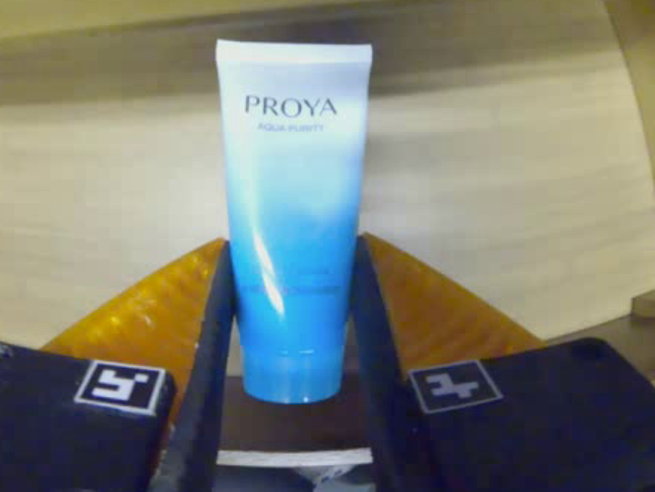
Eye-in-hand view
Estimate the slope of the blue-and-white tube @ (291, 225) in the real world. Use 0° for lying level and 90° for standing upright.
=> 21°
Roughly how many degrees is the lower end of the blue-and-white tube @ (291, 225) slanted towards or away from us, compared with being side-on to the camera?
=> 24° away
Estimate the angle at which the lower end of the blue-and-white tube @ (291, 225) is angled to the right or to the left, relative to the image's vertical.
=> 0°
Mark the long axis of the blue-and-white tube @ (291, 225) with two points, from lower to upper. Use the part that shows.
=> (292, 403) and (292, 41)
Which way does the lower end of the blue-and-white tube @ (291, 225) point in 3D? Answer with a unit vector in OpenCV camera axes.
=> x=-0.01, y=0.92, z=0.38
